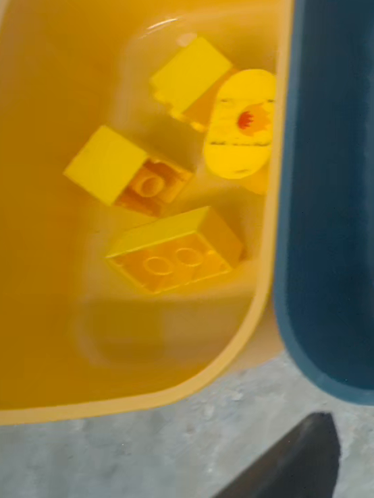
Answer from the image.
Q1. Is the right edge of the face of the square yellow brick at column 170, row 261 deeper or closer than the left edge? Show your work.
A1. Normal (right, down, forward): (-0.32, 0.71, -0.63)
Result: closer

